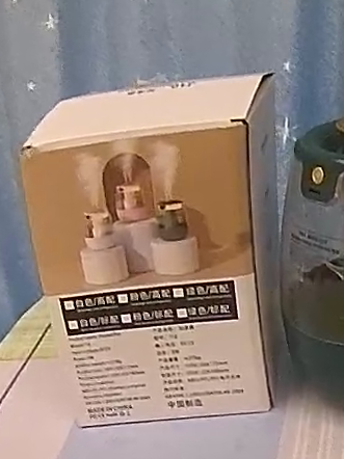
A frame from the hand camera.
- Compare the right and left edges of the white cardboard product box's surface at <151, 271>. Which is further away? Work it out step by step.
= Normal (right, down, forward): [-0.21, 0.37, -0.91]
Result: left
